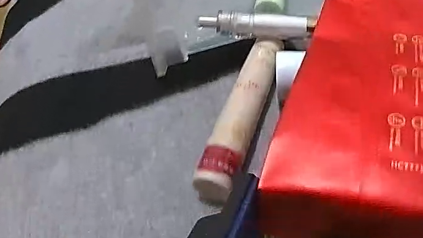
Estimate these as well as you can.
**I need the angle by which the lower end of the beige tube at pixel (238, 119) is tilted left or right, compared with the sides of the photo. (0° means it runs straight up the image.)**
left by 22 deg

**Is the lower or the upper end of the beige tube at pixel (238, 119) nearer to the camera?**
the lower end

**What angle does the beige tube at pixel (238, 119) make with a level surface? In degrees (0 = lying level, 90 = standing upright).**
0 deg

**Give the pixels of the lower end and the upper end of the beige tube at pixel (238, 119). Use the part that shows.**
(206, 201) and (273, 38)

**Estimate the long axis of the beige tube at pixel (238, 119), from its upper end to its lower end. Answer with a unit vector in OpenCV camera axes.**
[-0.36, 0.74, -0.57]

